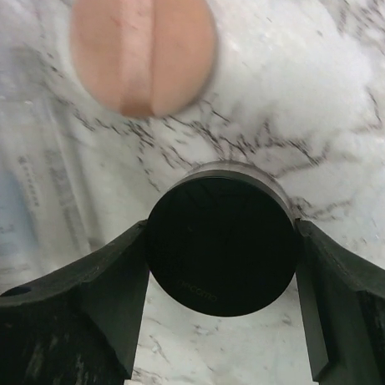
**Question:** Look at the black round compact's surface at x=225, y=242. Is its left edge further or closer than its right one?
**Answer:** further

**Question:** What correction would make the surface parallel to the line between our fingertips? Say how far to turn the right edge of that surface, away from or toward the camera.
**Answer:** turn it 5° away from the camera

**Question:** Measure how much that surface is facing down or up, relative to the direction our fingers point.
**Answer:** 35° up

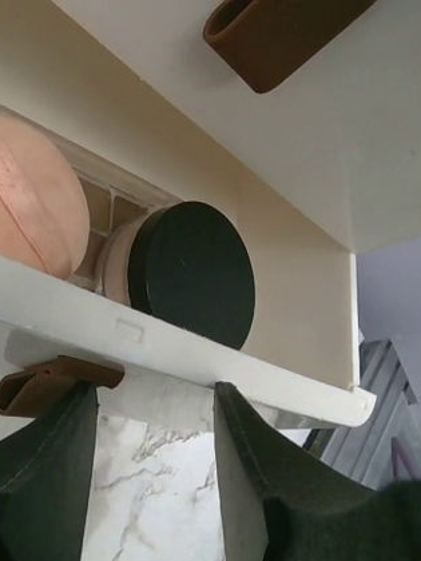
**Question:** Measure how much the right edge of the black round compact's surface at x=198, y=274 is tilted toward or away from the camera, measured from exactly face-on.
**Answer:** 46° away from the camera

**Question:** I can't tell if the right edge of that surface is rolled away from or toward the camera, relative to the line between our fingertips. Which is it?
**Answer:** away from the camera

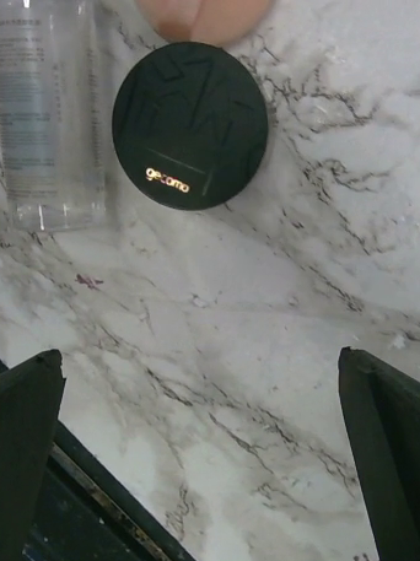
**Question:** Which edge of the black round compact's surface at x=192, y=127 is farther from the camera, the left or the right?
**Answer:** the left edge

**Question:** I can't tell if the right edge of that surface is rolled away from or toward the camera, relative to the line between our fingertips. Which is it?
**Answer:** toward the camera

